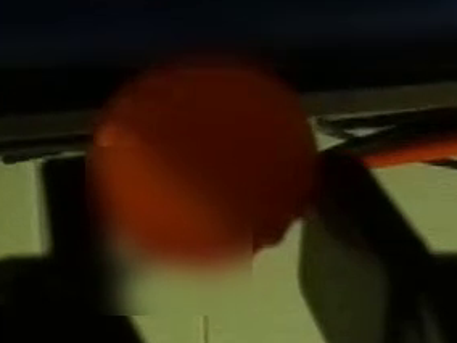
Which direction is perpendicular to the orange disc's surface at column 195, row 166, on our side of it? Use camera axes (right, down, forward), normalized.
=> [0.20, -0.09, -0.98]
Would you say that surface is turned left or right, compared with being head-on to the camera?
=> Right.
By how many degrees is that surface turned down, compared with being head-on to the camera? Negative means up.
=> -5
